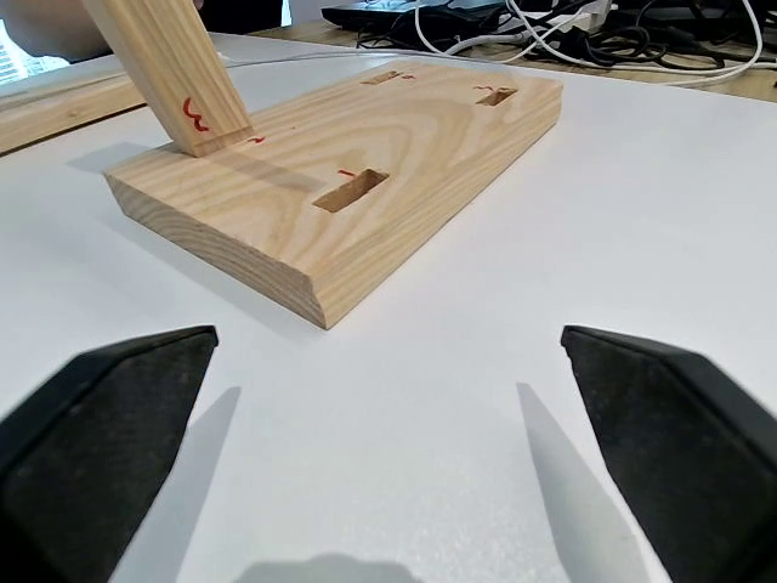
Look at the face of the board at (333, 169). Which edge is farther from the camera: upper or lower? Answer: upper
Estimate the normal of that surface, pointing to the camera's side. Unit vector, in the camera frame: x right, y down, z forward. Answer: [-0.04, -0.73, -0.68]
